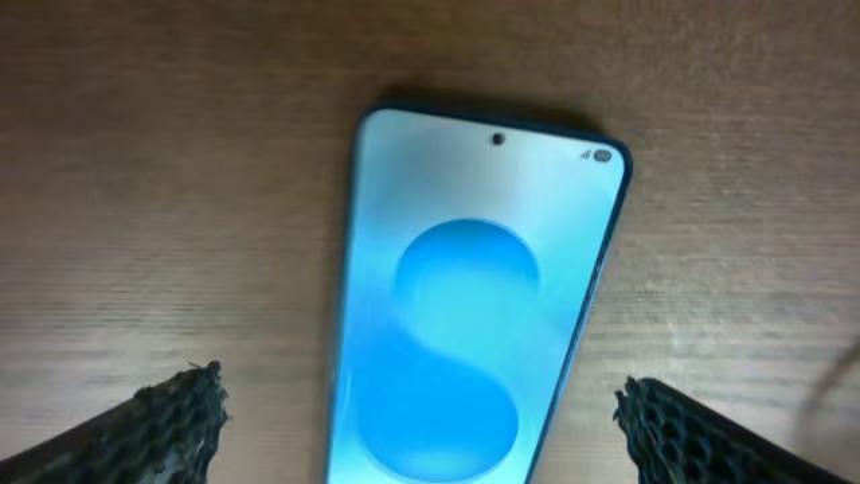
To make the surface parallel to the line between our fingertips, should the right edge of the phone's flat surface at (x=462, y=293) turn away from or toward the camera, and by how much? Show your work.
Normal (right, down, forward): x=0.00, y=0.34, z=-0.94
Line between the fingertips: x=1.00, y=0.01, z=0.00
Result: 0°
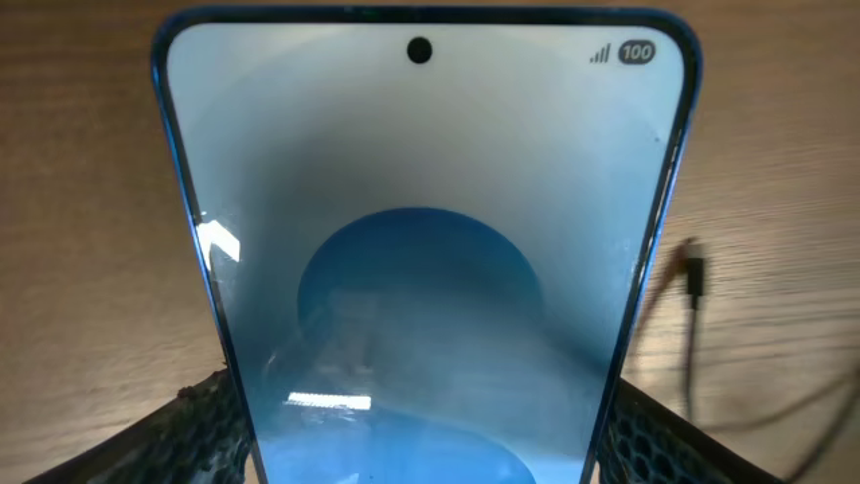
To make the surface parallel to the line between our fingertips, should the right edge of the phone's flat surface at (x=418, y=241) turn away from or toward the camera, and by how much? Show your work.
Normal (right, down, forward): x=-0.04, y=0.43, z=-0.90
Line between the fingertips: x=1.00, y=0.01, z=0.00
Result: turn it away from the camera by 2°
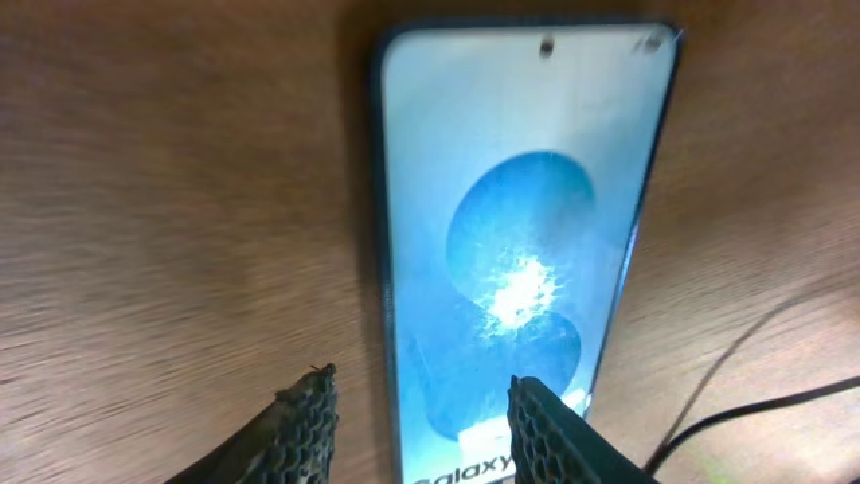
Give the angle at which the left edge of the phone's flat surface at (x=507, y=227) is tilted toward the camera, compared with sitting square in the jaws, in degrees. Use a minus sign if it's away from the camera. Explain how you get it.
Normal (right, down, forward): x=0.33, y=0.45, z=-0.83
Line between the fingertips: x=1.00, y=0.01, z=0.00
Result: 19
